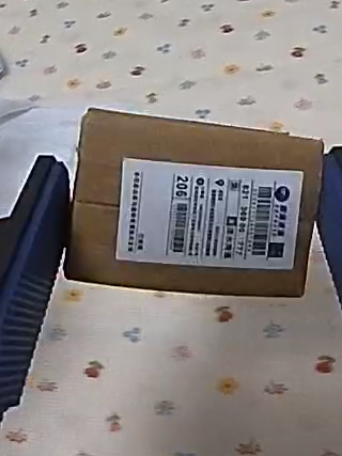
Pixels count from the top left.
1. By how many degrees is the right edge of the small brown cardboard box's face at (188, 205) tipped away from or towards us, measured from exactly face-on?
4 degrees away
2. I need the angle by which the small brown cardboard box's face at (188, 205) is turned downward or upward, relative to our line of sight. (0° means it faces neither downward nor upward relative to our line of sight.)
4 degrees down
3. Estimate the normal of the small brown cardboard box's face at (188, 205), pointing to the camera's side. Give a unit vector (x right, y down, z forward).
[0.04, 0.11, -0.99]
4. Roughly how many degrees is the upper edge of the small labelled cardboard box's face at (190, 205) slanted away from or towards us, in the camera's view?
4 degrees towards
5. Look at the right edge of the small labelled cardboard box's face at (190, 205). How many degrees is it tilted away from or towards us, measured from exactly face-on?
4 degrees away
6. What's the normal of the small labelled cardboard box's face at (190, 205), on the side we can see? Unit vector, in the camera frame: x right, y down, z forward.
[0.04, 0.11, -0.99]
